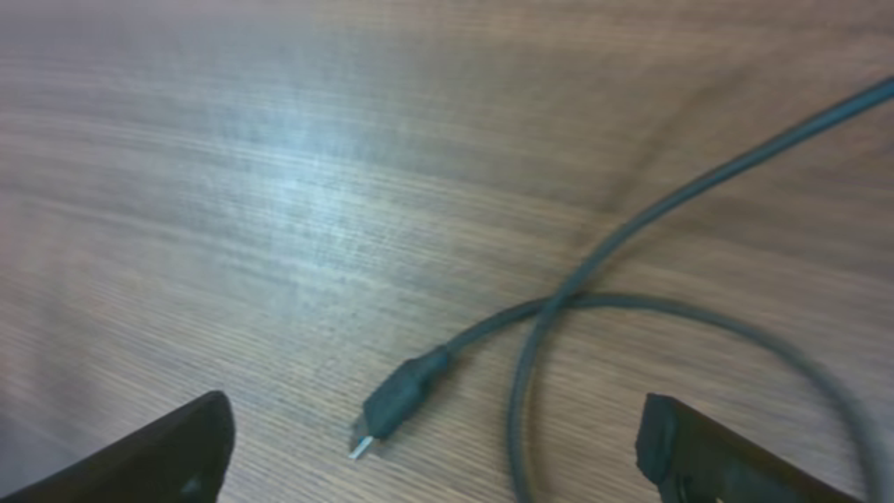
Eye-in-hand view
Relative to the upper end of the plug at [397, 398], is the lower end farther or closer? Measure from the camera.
Farther
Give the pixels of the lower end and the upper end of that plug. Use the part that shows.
[347, 454] and [444, 347]
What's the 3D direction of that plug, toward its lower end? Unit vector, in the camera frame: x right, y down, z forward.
[-0.65, 0.75, 0.13]
